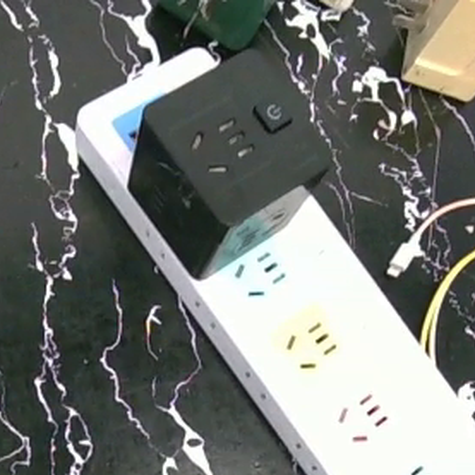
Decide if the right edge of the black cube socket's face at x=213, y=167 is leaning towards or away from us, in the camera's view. Away from us
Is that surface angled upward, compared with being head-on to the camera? Yes
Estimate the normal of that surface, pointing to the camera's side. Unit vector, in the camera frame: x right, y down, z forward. (0.25, -0.39, -0.89)
